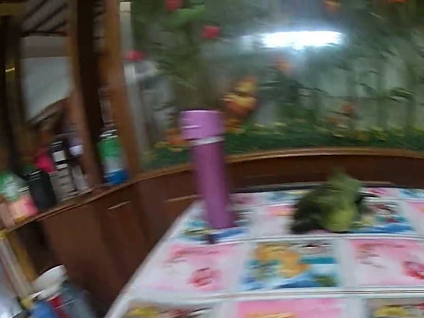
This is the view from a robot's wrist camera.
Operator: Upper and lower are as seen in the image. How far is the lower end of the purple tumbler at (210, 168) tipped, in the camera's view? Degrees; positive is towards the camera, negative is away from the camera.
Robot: -11
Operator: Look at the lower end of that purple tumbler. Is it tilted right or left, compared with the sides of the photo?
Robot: Right.
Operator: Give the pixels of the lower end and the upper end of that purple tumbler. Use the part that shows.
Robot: (221, 230) and (202, 107)
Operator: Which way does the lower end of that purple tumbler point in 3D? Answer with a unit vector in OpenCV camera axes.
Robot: x=0.17, y=0.97, z=0.16
